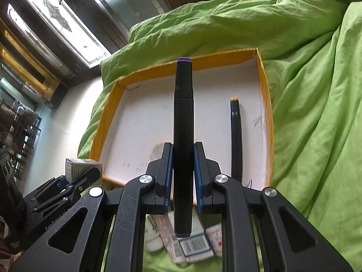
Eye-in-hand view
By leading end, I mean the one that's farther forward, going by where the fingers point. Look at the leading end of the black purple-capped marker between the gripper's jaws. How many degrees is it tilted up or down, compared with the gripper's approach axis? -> 65° up
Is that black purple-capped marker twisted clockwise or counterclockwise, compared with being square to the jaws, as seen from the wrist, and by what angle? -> 1° clockwise
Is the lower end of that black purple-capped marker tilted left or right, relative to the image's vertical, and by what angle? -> 1° left
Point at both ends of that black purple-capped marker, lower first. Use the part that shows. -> (182, 237) and (184, 57)
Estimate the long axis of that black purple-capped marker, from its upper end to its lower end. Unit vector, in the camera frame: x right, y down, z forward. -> x=-0.01, y=1.00, z=0.00
